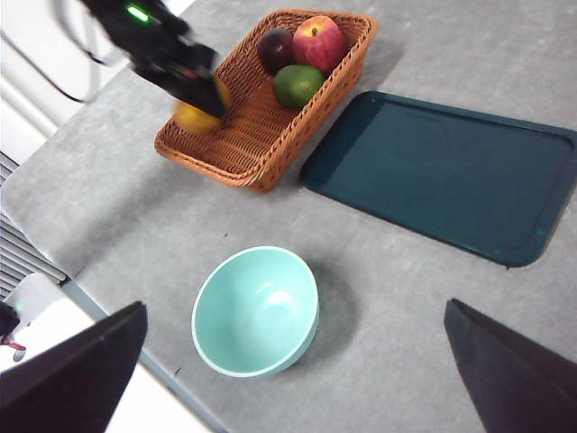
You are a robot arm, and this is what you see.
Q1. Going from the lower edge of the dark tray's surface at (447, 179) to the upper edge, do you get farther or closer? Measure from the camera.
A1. Farther

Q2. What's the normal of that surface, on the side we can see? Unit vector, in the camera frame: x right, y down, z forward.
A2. x=-0.34, y=-0.54, z=-0.77

